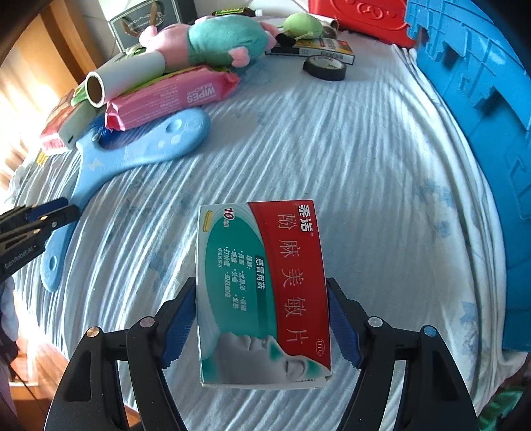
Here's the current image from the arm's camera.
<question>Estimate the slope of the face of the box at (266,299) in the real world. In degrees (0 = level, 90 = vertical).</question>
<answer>5°</answer>
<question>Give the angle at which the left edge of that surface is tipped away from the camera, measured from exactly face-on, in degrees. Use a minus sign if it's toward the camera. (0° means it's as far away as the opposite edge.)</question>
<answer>-2</answer>
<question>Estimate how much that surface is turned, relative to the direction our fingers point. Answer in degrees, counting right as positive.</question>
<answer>0</answer>
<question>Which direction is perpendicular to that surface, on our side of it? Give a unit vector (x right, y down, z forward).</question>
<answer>x=0.02, y=-0.44, z=-0.90</answer>
